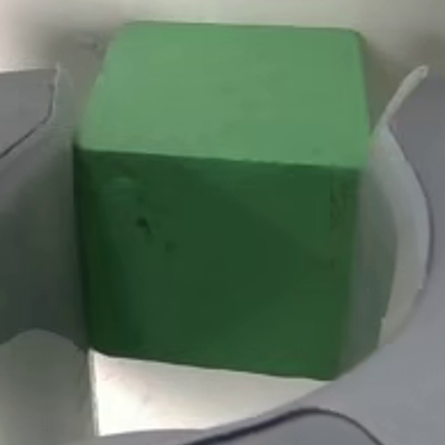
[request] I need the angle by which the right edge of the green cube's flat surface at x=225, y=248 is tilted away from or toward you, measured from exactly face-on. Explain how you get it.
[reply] Normal (right, down, forward): x=-0.07, y=0.53, z=-0.85
Result: 5° toward me
